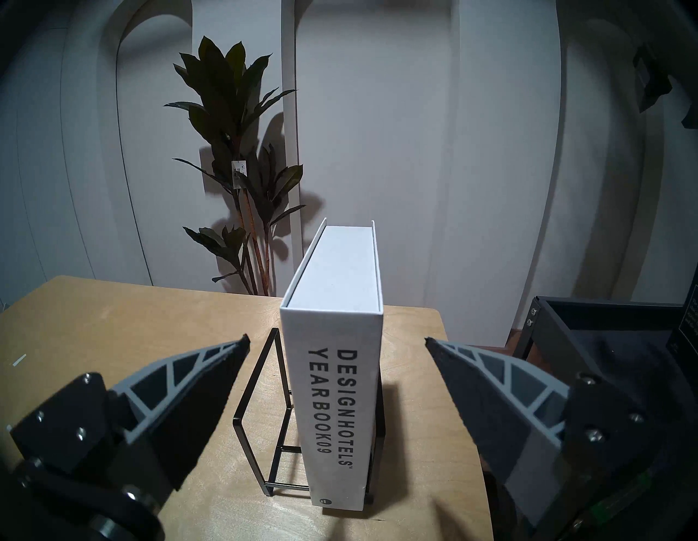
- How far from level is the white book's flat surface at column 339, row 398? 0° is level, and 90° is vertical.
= 89 degrees.
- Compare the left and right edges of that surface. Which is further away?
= The left edge.
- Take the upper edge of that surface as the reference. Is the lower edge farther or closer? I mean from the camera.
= Farther.
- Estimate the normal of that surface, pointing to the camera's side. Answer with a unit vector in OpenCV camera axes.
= x=-0.07, y=0.41, z=-0.91
